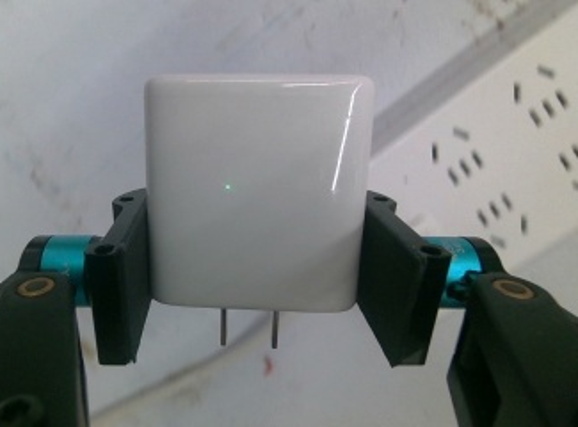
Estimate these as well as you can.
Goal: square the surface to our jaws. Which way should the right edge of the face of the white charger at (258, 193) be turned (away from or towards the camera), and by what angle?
turn it 5° away from the camera

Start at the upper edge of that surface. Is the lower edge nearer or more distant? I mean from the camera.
more distant

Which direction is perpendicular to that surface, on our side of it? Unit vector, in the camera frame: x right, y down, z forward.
(0.10, 0.23, -0.97)

